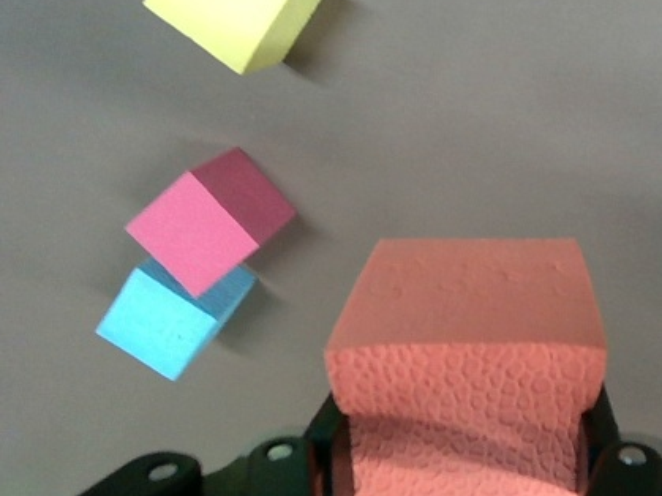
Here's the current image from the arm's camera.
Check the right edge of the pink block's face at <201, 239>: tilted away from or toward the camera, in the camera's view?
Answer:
Toward.
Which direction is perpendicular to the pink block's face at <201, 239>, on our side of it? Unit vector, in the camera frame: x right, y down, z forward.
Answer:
x=-0.29, y=0.39, z=-0.87
